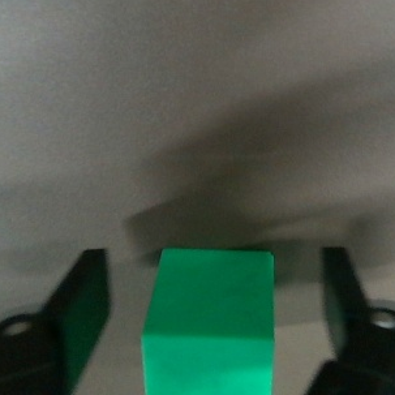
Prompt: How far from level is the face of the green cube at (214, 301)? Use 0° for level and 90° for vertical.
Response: 86 degrees

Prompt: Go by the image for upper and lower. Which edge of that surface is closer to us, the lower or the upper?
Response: the lower edge

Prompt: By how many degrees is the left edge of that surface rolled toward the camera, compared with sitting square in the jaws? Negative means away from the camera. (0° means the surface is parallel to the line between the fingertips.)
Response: 0

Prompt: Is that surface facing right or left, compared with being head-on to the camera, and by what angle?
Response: 3 degrees left

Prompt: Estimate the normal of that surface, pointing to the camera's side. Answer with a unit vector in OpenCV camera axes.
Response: (-0.06, -0.76, -0.64)

